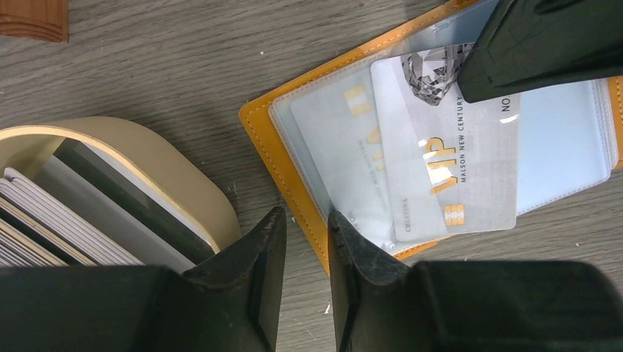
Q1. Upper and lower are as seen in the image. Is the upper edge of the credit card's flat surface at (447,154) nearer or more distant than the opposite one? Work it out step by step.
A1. Normal (right, down, forward): (-0.08, 0.36, -0.93)
Result: nearer

